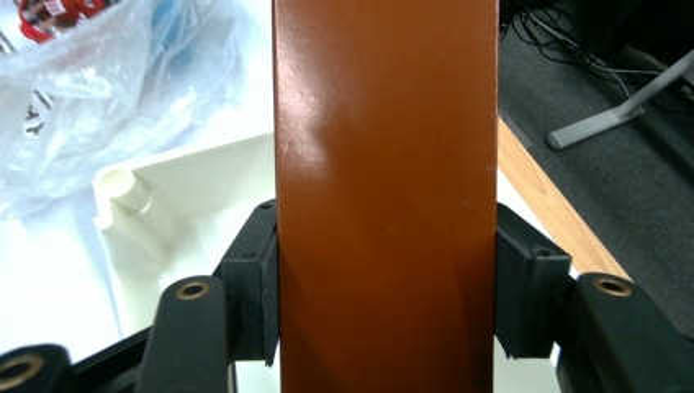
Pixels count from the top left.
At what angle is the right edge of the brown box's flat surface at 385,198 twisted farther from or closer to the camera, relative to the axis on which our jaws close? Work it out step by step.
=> Normal (right, down, forward): x=0.00, y=0.06, z=-1.00
Line between the fingertips: x=1.00, y=0.01, z=0.01
Result: 0°
